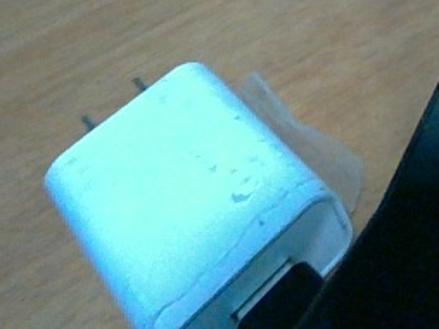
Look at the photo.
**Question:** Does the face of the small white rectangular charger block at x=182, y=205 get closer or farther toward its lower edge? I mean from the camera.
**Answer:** closer

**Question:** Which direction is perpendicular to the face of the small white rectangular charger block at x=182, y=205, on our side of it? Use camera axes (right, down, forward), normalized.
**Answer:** [-0.36, -0.54, -0.76]

